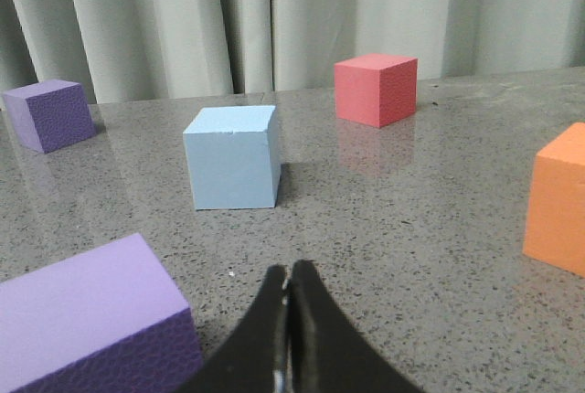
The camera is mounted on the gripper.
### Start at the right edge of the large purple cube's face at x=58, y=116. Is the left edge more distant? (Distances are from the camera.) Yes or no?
no

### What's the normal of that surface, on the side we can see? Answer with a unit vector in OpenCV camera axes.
x=0.80, y=0.22, z=-0.56

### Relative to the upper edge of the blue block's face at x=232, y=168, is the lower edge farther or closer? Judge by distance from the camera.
farther

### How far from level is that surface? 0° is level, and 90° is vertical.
90°

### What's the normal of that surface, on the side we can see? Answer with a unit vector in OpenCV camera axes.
x=-0.05, y=0.48, z=-0.87

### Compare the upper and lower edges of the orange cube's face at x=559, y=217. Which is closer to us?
upper

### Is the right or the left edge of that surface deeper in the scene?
left

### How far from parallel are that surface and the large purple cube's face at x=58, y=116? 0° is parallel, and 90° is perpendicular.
81°

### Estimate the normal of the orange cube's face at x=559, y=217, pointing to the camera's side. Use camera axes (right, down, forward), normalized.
x=-0.72, y=0.39, z=-0.57

